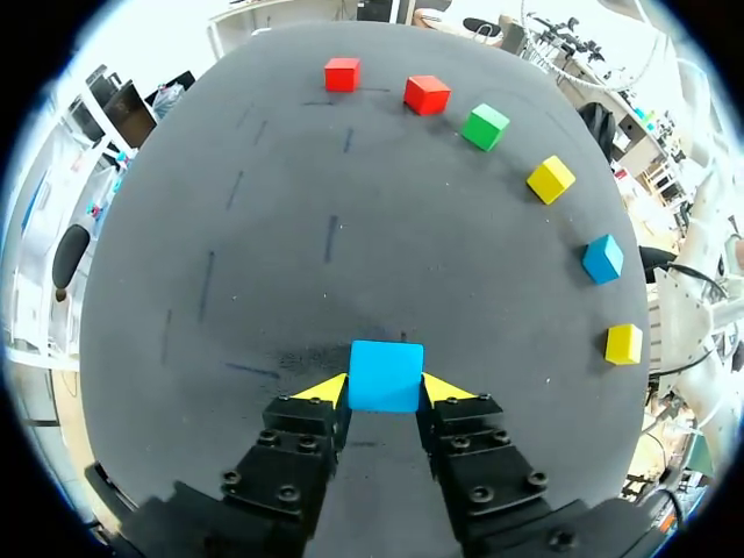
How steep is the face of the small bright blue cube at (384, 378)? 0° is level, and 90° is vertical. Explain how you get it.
Normal (right, down, forward): (-0.03, -0.21, -0.98)
Up: (0.05, -0.27, -0.96)
Result: 6°
